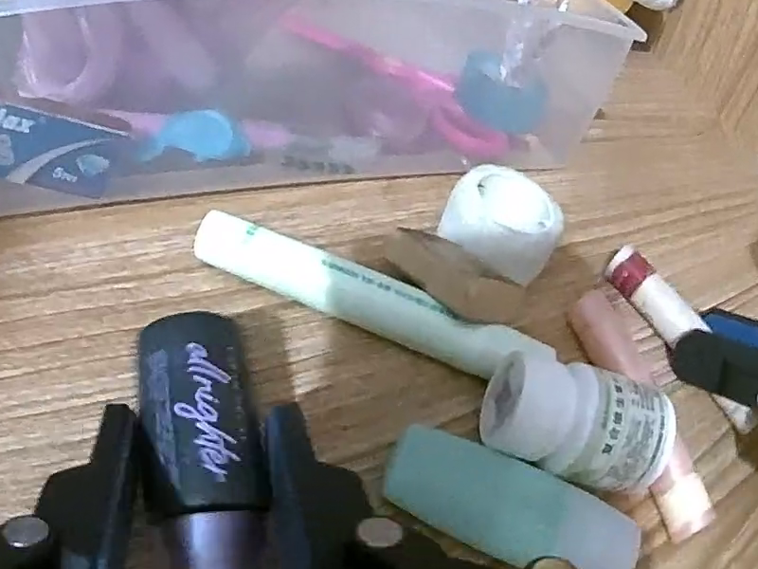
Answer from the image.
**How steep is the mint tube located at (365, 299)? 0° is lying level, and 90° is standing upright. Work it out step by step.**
Ends: right (528, 373); left (198, 227)
Axis, left to right (right, down, forward): (0.92, 0.40, -0.02)
Up: (0.27, -0.63, -0.72)
Result: 1°

